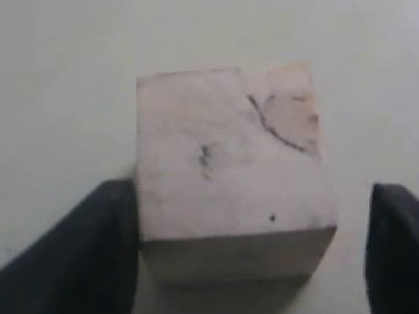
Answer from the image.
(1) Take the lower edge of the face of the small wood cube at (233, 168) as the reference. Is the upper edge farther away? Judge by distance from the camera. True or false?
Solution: True.
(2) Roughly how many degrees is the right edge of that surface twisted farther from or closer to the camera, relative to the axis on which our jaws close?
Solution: 3° farther.
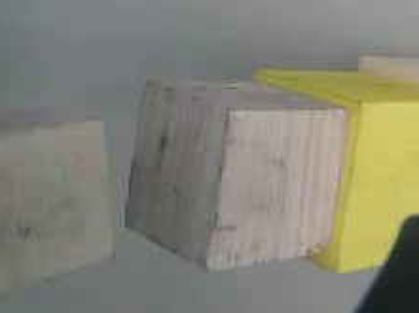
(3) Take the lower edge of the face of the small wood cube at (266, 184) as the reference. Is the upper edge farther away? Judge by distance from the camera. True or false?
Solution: False.
